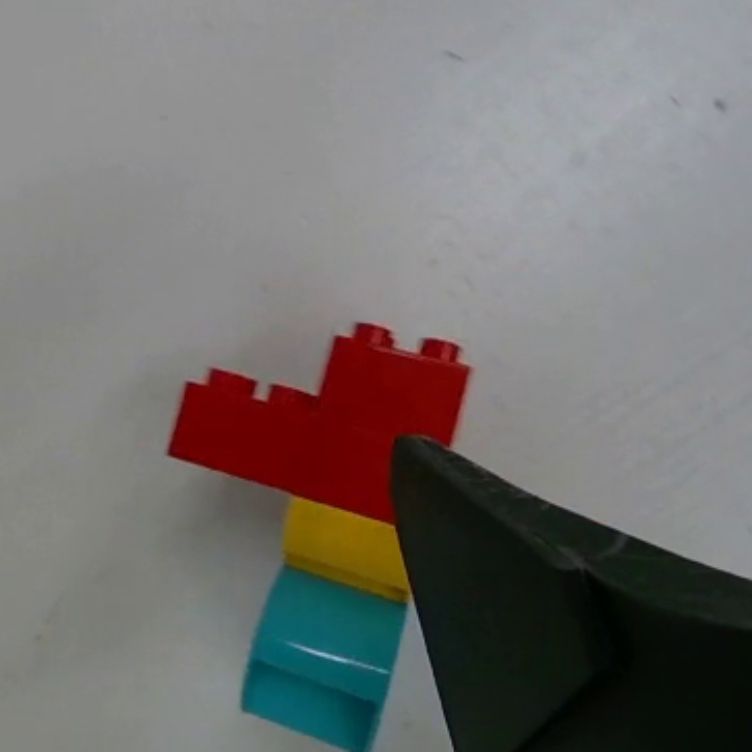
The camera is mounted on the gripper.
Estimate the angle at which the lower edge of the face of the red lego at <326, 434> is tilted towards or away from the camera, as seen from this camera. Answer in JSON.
{"direction": "towards", "degrees": 1}
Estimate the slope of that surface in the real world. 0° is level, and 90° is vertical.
0°
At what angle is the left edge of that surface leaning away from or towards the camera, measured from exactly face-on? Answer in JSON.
{"direction": "away", "degrees": 7}
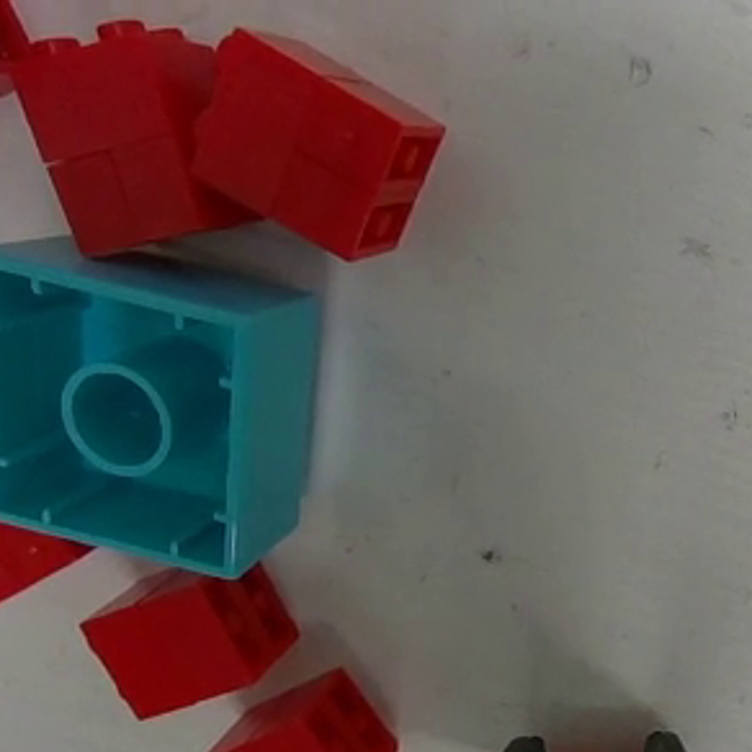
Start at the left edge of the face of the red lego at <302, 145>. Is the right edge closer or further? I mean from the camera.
closer
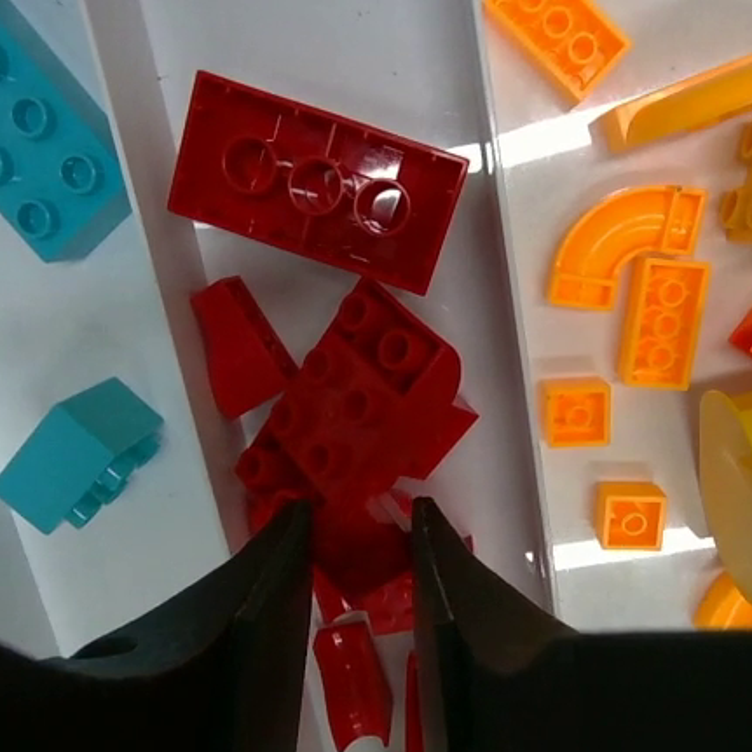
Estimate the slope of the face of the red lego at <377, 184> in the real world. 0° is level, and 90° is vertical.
4°
